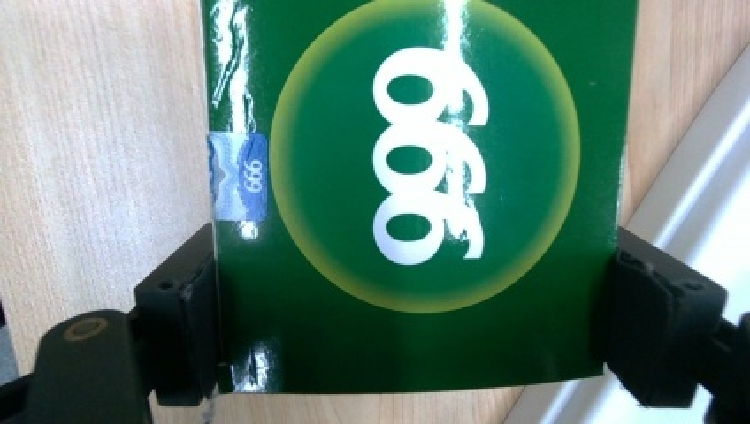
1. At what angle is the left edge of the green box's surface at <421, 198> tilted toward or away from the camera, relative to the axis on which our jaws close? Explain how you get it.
Normal (right, down, forward): (0.05, 0.18, -0.98)
Line between the fingertips: (1.00, 0.01, 0.01)
Result: 2 degrees toward
